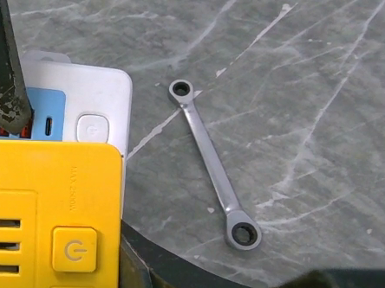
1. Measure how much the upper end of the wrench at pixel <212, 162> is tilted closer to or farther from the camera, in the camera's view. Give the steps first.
Ends: upper <177, 80>; lower <250, 249>
Axis, lower to upper (right, down, forward): (-0.35, -0.87, 0.34)
Result: farther from the camera by 17°
